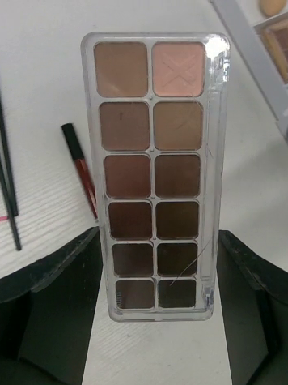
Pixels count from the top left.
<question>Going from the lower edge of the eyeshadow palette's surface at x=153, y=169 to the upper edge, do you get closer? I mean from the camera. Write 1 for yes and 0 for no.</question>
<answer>1</answer>
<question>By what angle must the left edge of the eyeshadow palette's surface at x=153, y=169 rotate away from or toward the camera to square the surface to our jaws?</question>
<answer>Turn it 4° away from the camera</answer>
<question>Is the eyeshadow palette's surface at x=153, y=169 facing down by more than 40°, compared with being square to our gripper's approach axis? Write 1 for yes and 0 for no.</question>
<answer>0</answer>
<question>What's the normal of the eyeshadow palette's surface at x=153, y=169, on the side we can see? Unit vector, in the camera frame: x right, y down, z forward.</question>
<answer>x=-0.01, y=0.35, z=-0.94</answer>
